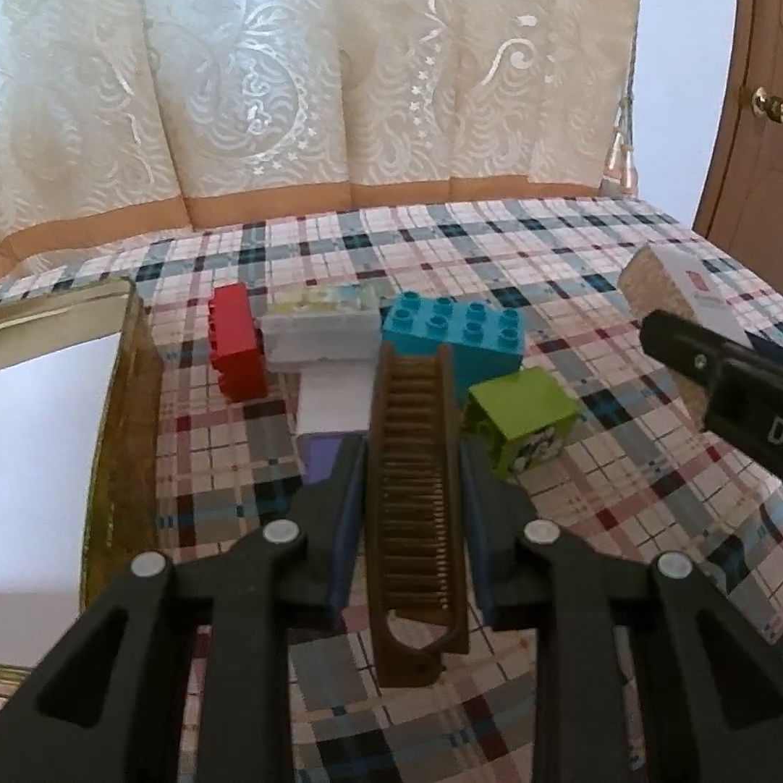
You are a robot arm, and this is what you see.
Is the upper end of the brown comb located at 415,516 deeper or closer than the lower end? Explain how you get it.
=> Ends: upper 413,342; lower 417,686
Axis, lower to upper (right, down, forward): [0.02, -0.83, 0.56]
Result: Deeper.
